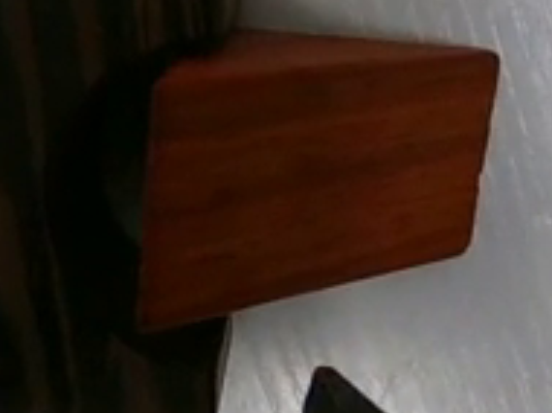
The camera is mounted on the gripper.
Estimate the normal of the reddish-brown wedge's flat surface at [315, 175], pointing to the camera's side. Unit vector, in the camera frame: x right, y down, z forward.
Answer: x=0.66, y=0.23, z=-0.72
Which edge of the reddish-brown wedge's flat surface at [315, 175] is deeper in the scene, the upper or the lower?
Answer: The lower edge
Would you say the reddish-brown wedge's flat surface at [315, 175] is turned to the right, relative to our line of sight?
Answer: Yes
